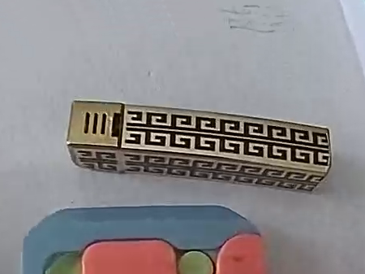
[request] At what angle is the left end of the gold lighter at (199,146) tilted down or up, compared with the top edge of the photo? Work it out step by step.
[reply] Ends: left (66,133); right (331,166)
Result: 7° up
